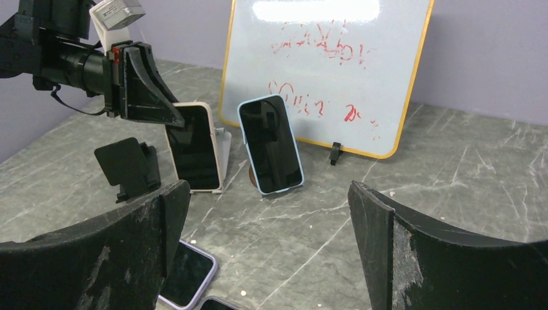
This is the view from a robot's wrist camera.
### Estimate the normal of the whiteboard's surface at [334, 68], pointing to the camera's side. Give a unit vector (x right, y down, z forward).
[-0.41, 0.12, -0.91]

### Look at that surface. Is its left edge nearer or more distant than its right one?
more distant

